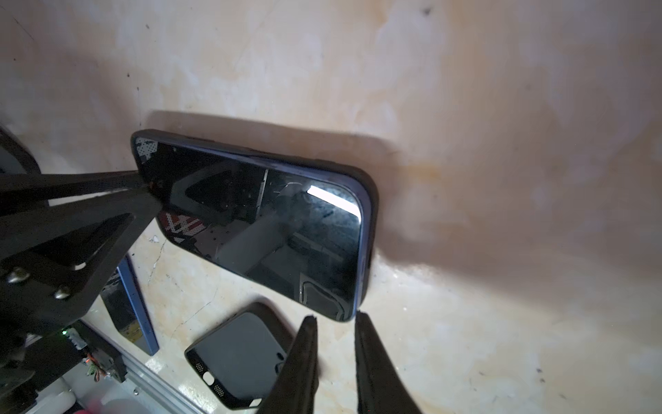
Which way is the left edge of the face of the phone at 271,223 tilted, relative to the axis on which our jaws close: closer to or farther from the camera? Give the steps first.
Normal (right, down, forward): x=-0.41, y=0.38, z=-0.83
Line between the fingertips: x=1.00, y=0.00, z=-0.01
Result: Farther from the camera

